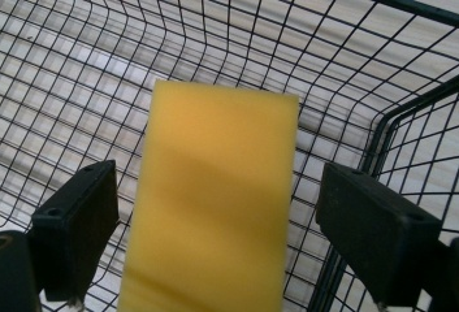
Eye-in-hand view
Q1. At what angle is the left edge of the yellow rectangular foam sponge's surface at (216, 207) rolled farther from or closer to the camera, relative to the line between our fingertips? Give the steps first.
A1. Normal (right, down, forward): x=0.06, y=-0.18, z=-0.98
Line between the fingertips: x=0.99, y=0.01, z=0.15
Result: Farther from the camera by 5 deg

